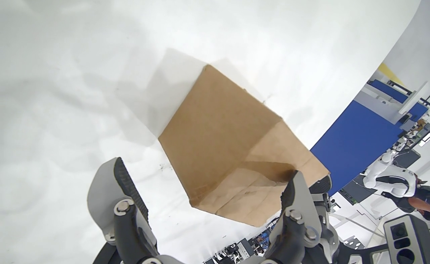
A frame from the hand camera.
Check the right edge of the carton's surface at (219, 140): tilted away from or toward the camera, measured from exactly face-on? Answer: toward
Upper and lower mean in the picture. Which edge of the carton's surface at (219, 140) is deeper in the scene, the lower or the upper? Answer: upper
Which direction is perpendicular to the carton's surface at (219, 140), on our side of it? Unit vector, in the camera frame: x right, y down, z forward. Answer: (-0.56, -0.31, -0.77)
